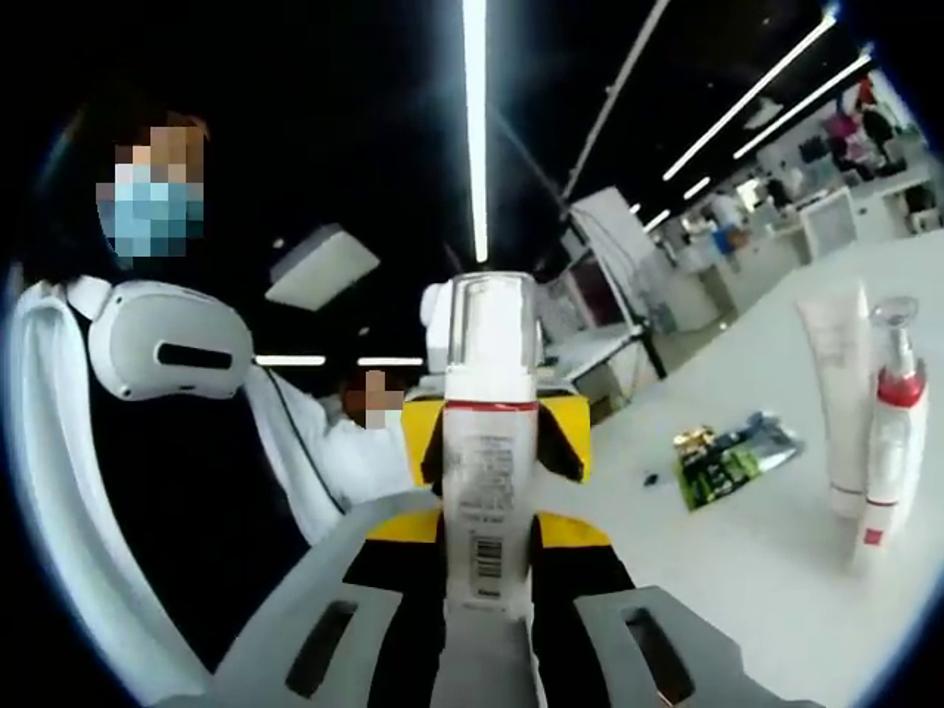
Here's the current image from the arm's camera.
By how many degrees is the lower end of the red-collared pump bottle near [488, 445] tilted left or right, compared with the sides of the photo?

Left by 1°

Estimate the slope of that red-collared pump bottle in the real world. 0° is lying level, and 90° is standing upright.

58°

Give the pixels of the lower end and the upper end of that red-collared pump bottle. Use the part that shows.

[485, 617] and [491, 271]

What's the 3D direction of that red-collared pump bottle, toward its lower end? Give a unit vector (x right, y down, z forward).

x=-0.02, y=0.99, z=-0.13

